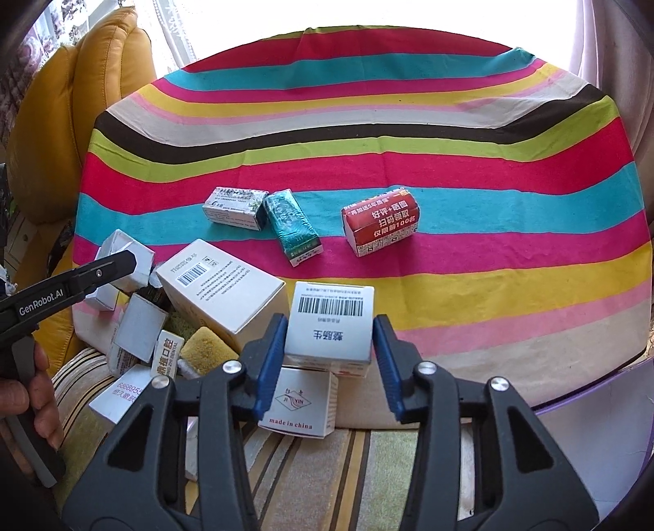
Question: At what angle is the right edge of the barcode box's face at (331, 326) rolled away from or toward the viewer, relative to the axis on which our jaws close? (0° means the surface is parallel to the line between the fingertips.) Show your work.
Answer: Normal (right, down, forward): [-0.09, -0.51, -0.86]
Line between the fingertips: [1.00, 0.00, -0.01]
Result: 5 deg toward the viewer

